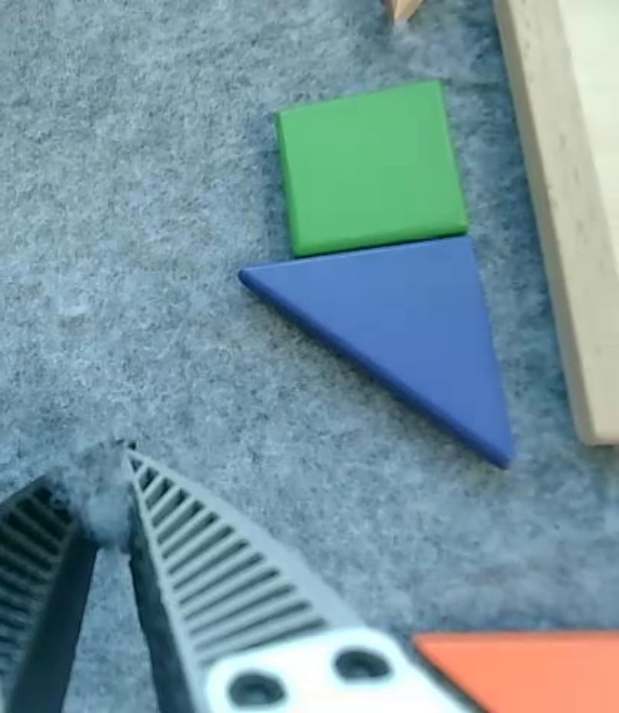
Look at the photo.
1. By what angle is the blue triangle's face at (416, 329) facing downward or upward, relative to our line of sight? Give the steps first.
Normal (right, down, forward): [-0.03, -0.19, -0.98]
Result: 13 deg upward.
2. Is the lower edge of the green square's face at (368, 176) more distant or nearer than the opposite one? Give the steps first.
Normal (right, down, forward): [-0.03, -0.19, -0.98]
Result: Nearer.
